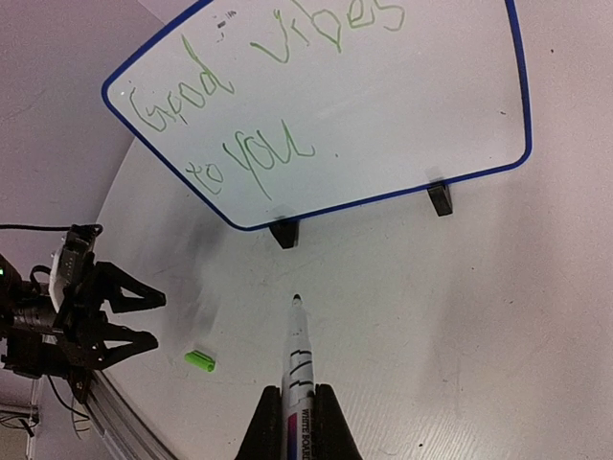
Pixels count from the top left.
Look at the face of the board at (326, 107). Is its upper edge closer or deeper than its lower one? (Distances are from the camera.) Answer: closer
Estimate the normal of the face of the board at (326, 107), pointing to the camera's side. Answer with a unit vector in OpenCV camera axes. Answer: [-0.12, 0.83, -0.54]
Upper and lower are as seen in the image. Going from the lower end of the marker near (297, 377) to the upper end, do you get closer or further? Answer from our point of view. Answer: further
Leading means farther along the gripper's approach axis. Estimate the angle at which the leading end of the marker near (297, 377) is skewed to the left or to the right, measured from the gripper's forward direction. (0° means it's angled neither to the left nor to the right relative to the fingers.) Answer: 0 deg
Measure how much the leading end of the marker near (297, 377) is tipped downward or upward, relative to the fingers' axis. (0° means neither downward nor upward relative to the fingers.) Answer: down by 9 deg
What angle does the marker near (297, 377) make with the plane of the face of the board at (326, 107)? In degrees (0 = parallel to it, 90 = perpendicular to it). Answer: 49 deg
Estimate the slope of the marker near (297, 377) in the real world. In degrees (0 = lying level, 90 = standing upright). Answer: 40 deg
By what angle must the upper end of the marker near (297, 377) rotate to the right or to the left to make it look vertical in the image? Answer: 0 deg
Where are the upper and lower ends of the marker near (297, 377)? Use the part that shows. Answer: (298, 294) and (297, 459)
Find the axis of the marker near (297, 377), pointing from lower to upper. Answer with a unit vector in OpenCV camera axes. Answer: [-0.02, -0.30, 0.95]
